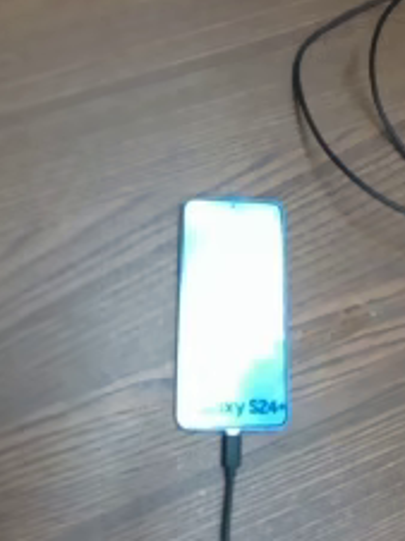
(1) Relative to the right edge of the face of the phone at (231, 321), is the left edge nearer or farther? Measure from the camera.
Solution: Nearer.
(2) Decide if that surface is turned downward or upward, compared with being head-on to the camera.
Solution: Upward.
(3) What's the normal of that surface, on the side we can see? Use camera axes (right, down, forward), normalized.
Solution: (0.13, -0.22, -0.97)
